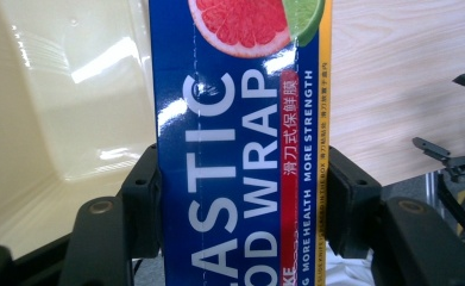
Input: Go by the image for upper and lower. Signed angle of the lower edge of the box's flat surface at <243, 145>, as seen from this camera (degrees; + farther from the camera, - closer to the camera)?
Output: 8
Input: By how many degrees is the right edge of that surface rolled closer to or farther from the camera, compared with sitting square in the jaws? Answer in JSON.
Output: {"direction": "farther", "degrees": 1}
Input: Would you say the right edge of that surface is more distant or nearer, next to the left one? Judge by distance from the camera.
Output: More distant.
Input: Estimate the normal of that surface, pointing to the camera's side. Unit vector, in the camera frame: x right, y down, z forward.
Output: x=0.10, y=0.12, z=-0.99
